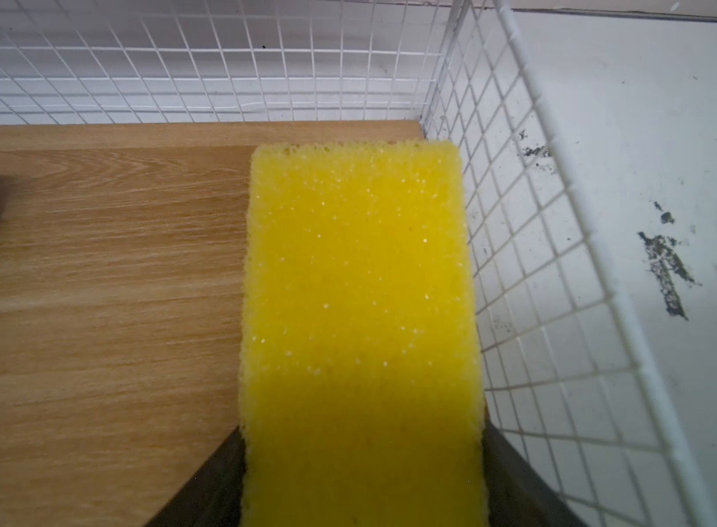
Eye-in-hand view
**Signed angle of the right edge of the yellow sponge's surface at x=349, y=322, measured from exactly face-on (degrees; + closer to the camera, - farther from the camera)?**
3

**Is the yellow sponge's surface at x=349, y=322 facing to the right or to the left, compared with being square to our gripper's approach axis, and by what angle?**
0°

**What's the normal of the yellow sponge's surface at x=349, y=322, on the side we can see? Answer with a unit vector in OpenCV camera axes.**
x=-0.02, y=-0.16, z=-0.99

